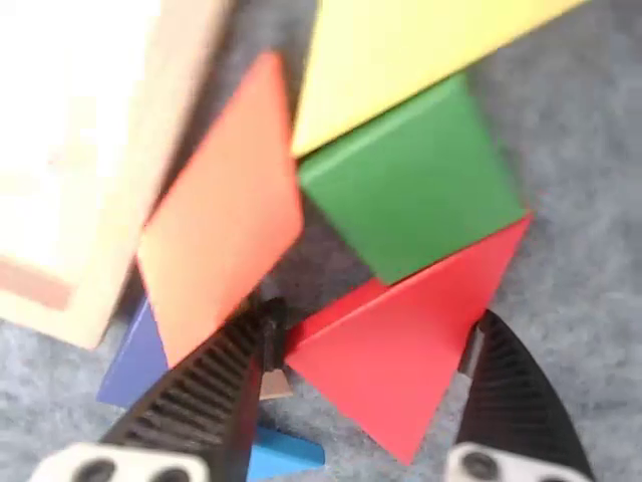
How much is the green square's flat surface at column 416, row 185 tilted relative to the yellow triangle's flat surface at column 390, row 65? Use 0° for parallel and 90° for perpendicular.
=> 8 degrees
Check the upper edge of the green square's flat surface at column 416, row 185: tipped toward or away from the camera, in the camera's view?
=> toward the camera
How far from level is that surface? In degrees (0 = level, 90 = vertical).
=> 3 degrees
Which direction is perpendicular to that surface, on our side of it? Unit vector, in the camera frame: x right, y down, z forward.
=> (0.00, 0.58, -0.81)
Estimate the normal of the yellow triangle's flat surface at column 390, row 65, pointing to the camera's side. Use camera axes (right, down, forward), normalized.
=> (-0.08, 0.49, -0.87)
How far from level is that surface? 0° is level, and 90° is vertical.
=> 4 degrees
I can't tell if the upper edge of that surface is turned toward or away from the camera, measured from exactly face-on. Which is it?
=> toward the camera
